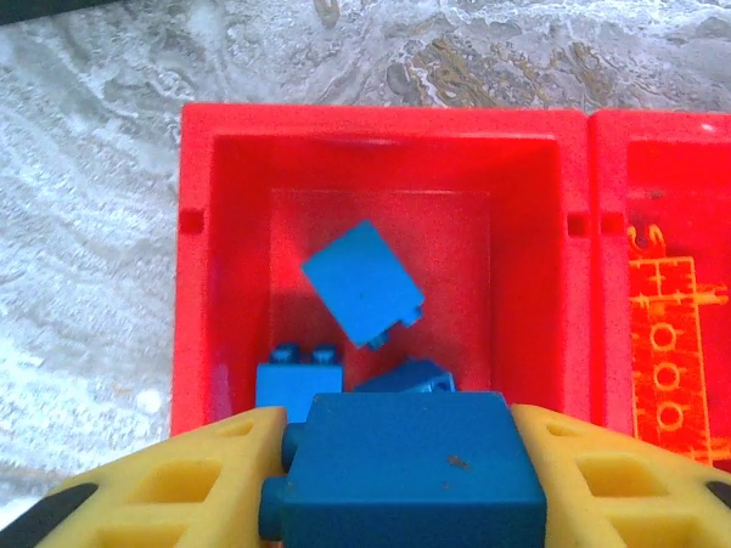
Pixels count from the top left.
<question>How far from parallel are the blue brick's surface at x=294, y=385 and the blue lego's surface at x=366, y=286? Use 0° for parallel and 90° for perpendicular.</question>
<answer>3 degrees</answer>
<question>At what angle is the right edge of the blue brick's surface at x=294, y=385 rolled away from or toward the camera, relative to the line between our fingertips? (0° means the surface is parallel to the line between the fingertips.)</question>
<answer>3 degrees away from the camera</answer>
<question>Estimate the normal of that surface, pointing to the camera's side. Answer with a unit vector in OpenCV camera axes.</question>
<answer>(-0.01, -0.07, -1.00)</answer>
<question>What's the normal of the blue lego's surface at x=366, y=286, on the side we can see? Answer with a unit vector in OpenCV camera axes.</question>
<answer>(0.00, -0.03, -1.00)</answer>
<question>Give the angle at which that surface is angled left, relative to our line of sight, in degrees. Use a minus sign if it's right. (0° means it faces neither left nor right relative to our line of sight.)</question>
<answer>0</answer>
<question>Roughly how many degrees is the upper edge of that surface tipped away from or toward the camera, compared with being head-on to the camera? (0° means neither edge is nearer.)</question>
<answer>0 degrees</answer>
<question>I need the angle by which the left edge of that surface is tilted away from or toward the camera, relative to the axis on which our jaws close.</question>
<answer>4 degrees toward the camera</answer>
